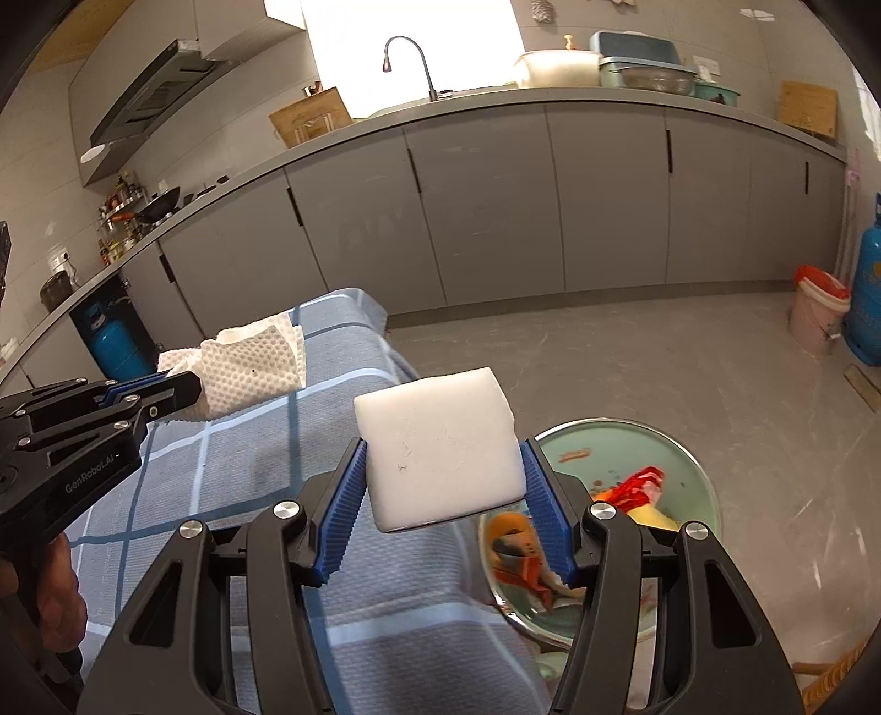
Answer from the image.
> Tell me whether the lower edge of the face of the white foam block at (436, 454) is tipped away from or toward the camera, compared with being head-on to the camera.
toward the camera
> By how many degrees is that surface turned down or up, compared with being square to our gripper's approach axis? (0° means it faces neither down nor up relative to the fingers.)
up by 45 degrees
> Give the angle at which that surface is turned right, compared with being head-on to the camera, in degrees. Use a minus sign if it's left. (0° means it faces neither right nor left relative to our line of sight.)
-5
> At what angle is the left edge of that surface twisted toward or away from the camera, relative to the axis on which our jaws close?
away from the camera by 4 degrees
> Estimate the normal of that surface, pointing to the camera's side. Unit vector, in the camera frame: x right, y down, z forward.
(-0.07, -0.51, -0.86)
